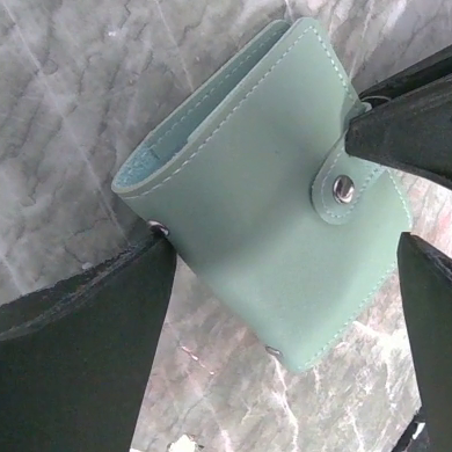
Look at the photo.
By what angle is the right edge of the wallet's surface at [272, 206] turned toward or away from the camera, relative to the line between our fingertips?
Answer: away by 39°
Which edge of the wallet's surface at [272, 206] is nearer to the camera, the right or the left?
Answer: left
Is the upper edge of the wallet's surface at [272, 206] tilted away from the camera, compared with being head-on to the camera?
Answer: no
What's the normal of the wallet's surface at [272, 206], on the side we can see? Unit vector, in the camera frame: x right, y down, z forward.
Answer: [0.51, 0.27, -0.82]
